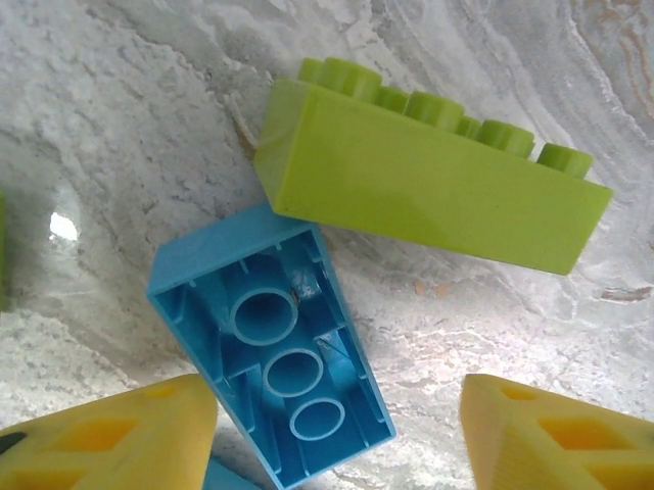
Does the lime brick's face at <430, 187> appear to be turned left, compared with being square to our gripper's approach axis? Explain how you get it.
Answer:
Normal (right, down, forward): [0.25, 0.40, -0.88]
Fingers: [0.02, -0.43, 0.90]
Result: no
